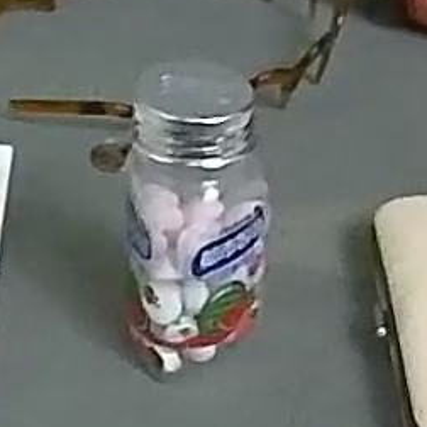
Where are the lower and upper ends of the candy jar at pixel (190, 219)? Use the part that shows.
(191, 375) and (185, 64)

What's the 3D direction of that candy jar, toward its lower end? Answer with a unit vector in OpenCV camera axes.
x=0.00, y=0.88, z=0.48

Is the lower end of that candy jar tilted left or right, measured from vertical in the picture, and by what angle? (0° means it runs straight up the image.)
1° right

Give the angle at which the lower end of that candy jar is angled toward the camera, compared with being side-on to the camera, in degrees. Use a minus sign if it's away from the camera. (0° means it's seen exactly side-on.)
-29

